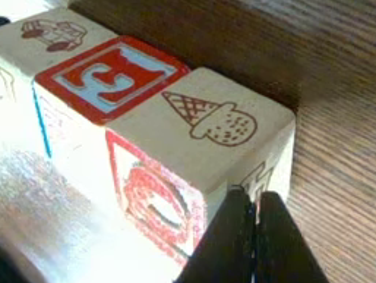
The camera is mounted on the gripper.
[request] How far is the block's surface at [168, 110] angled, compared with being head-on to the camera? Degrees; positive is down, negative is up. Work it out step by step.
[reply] Normal (right, down, forward): (-0.03, -0.76, -0.65)
Result: -53
